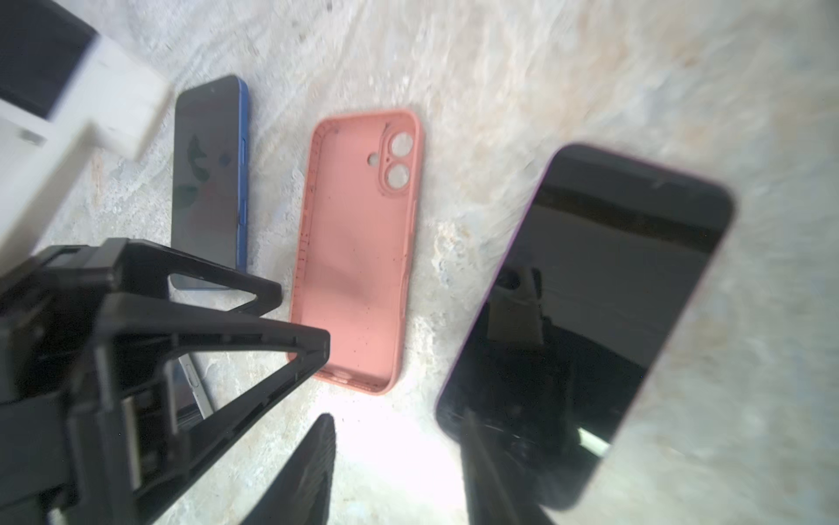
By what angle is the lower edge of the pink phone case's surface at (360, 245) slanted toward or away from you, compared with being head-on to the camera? 8° toward.
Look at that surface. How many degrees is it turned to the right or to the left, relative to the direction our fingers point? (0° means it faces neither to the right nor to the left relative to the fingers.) 23° left.
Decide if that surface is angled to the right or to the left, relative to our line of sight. Left.
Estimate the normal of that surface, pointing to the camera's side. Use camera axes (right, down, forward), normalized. x=-0.26, y=-0.07, z=-0.96
